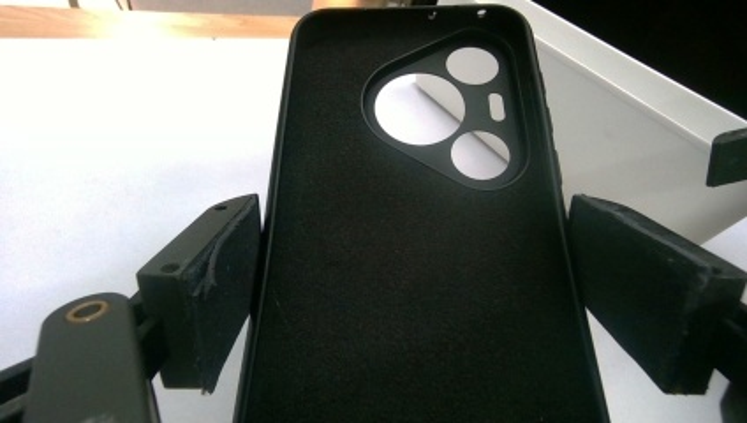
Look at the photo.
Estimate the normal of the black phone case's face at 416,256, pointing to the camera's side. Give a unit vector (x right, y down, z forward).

[-0.01, -0.43, -0.90]

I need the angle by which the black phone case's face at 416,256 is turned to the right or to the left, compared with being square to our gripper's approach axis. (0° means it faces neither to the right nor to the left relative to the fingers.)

To the left by 1 degree.

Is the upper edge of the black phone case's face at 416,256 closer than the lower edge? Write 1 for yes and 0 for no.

0

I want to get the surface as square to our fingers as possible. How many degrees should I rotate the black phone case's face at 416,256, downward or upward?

Turn it downward by 43 degrees.

